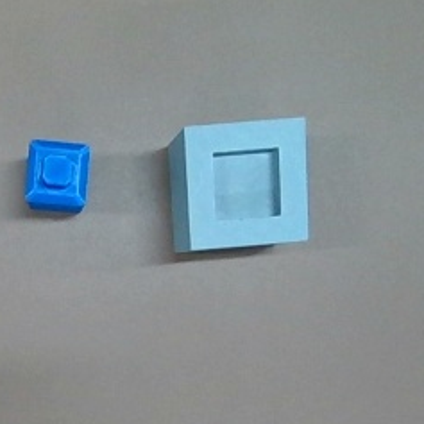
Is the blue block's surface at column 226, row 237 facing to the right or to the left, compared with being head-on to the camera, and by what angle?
11 degrees right
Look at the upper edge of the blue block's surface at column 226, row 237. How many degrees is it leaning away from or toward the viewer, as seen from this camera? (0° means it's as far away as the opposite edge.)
2 degrees away
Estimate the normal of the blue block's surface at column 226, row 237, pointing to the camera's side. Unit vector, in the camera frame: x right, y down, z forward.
x=0.17, y=-0.07, z=-0.98
